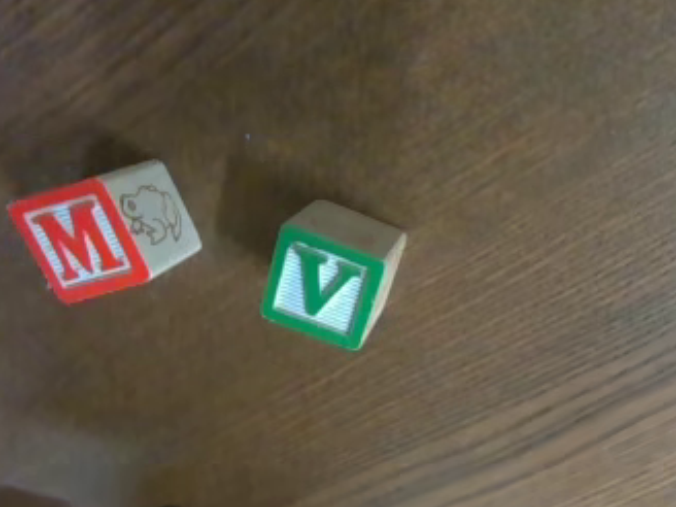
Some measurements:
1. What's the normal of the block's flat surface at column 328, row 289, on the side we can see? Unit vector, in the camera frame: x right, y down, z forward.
[-0.27, 0.29, -0.92]
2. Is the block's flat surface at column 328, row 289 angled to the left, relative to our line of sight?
Yes
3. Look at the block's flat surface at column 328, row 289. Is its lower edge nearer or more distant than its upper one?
More distant
